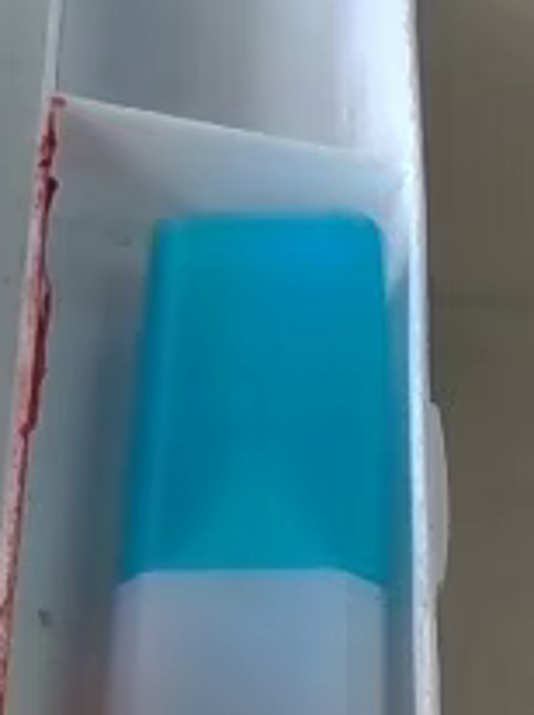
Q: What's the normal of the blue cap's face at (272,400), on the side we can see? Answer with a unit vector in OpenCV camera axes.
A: (0.05, -0.59, -0.81)
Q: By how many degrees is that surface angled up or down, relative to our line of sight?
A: 34 degrees up
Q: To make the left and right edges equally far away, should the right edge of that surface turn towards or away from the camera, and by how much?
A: turn it 3 degrees towards the camera
